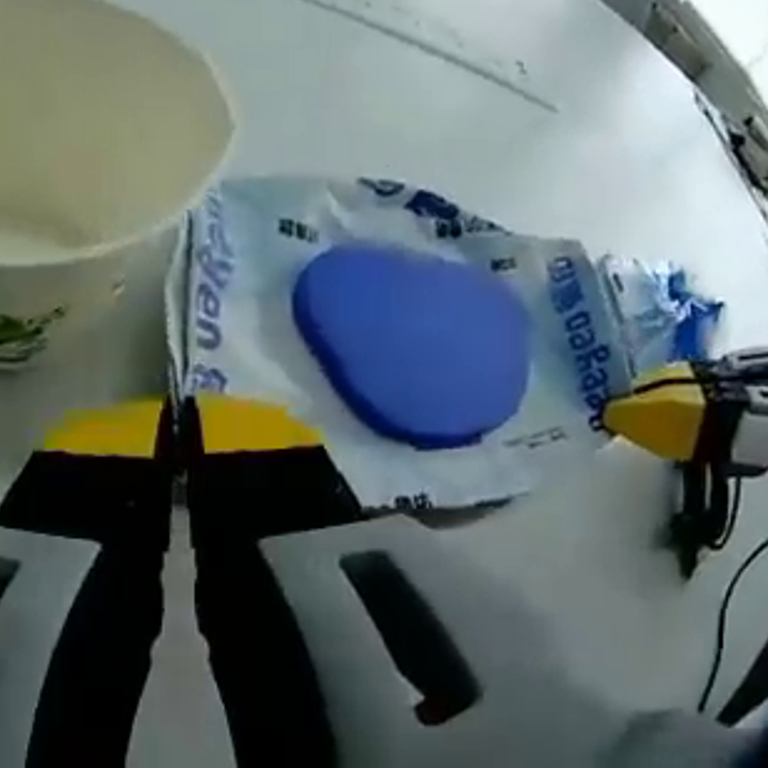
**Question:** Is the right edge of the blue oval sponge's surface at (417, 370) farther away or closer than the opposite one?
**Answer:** Farther away

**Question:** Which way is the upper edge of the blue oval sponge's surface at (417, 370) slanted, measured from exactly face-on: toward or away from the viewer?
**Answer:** Away

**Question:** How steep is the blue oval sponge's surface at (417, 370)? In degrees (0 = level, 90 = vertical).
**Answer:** 2°

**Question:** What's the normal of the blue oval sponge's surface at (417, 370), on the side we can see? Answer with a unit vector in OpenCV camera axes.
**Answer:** [0.56, -0.30, -0.77]

